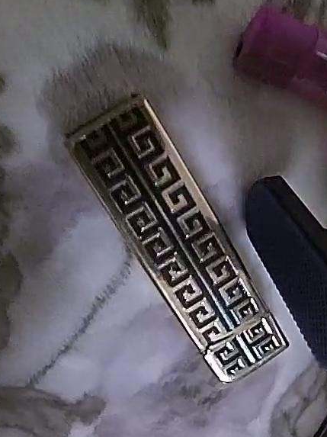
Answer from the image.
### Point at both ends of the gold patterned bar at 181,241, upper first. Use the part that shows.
105,111 and 254,369

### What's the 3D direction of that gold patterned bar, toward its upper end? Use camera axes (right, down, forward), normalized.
x=-0.47, y=-0.81, z=-0.36

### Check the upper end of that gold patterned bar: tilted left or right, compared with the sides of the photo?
left

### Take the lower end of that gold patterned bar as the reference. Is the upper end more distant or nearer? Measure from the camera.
nearer

